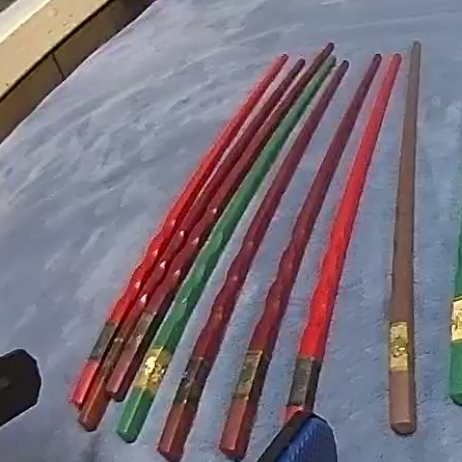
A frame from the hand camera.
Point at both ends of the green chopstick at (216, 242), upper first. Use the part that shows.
(333, 56) and (123, 439)

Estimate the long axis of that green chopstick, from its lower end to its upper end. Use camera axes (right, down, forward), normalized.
[0.42, -0.71, 0.56]

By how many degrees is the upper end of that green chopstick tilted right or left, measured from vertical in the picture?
right by 29 deg

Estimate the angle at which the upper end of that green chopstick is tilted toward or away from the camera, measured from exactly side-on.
away from the camera by 37 deg

